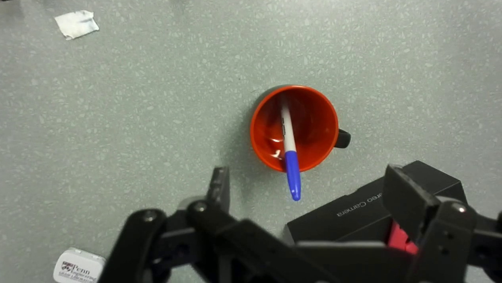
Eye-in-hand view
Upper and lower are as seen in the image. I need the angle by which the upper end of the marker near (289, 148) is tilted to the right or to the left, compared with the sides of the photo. 7 degrees to the left.
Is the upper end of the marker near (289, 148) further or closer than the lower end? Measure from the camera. Further.
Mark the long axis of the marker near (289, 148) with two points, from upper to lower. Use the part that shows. (283, 95) and (296, 201)
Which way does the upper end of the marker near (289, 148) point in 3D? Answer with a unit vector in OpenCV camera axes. x=-0.02, y=-0.81, z=0.58
